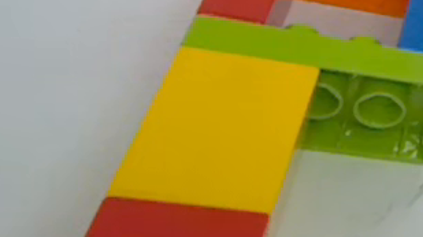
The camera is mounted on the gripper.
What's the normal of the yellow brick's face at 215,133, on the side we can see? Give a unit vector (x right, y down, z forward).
(0.04, -0.60, -0.80)

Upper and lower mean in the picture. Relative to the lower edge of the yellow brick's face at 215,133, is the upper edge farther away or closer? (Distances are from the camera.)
farther away

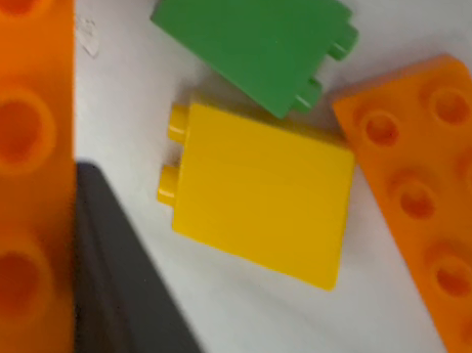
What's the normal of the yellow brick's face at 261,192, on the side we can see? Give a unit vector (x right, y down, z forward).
(0.01, 0.32, -0.95)

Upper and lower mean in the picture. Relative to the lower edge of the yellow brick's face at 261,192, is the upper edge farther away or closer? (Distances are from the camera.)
closer

